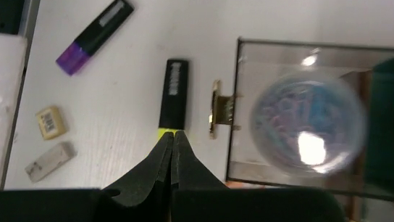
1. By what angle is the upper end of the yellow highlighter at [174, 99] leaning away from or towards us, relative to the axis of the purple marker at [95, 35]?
away by 9°
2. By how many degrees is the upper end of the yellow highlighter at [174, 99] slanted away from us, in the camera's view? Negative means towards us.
6
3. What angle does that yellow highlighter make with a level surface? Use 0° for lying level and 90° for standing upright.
3°
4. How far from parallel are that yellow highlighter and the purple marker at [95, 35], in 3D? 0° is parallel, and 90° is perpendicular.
39°
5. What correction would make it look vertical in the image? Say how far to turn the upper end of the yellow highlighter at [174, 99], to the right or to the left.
turn it left by 6°
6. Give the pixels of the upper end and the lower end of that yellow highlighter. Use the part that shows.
[179, 59] and [170, 140]
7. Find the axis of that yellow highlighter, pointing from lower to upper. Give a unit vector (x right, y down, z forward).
[0.10, -0.99, 0.07]
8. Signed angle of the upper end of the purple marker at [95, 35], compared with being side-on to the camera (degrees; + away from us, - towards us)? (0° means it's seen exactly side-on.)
-5
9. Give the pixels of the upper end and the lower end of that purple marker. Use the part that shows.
[127, 1] and [62, 70]
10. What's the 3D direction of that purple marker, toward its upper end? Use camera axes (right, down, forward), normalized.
[0.70, -0.71, -0.03]
